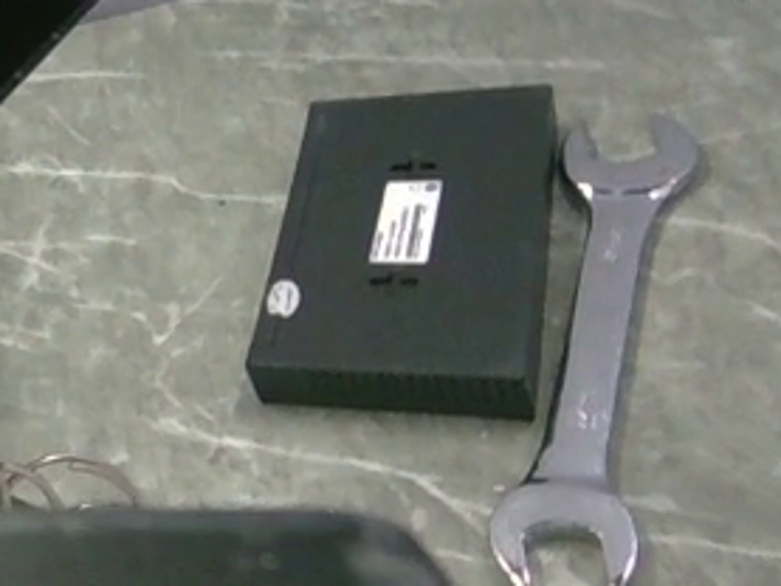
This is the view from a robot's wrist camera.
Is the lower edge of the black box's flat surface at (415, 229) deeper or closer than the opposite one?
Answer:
Closer
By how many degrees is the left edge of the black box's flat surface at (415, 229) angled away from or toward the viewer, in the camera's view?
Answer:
12 deg away from the viewer
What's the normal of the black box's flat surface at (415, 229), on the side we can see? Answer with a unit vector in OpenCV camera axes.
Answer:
(-0.16, -0.64, -0.75)
